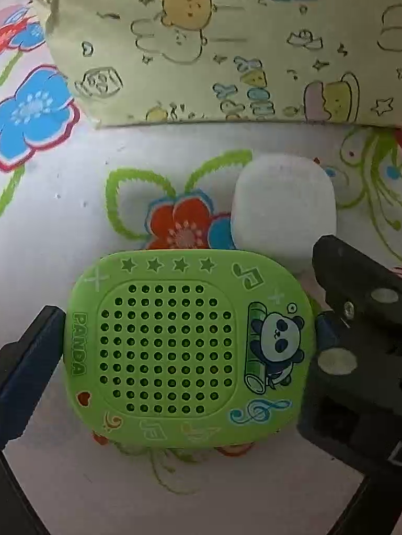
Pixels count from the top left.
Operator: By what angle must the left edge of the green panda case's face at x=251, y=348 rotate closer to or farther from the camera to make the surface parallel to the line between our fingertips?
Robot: Turn it closer to the camera by 2°.
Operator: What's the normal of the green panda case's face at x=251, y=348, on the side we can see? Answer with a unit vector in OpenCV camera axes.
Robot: [0.01, -0.25, -0.97]
